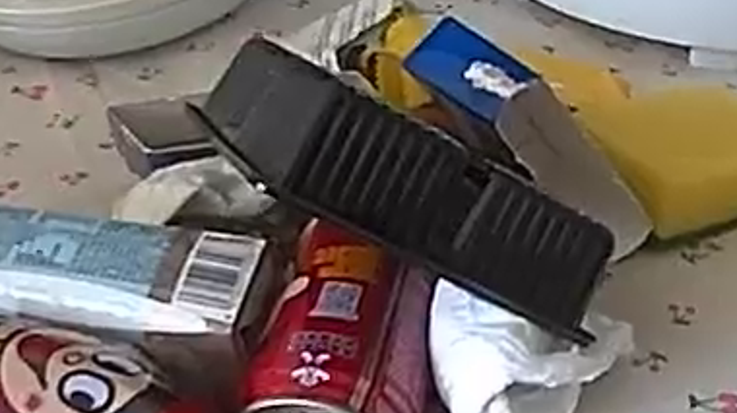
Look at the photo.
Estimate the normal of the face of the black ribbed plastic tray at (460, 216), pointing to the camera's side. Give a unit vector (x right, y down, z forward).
[0.46, 0.02, -0.89]

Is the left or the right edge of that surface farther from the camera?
The right edge.

